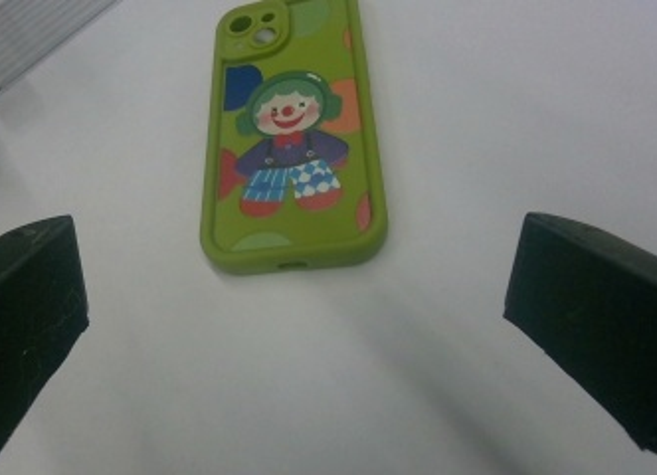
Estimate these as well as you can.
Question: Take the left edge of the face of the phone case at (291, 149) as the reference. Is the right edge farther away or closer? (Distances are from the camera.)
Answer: closer

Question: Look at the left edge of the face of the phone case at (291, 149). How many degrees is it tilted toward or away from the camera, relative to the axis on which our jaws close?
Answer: 16 degrees away from the camera

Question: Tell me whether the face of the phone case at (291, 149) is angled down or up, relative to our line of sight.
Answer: up

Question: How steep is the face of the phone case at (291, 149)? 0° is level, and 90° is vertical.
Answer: 1 degree

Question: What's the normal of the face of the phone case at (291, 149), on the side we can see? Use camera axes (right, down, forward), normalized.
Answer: (-0.14, -0.42, -0.90)

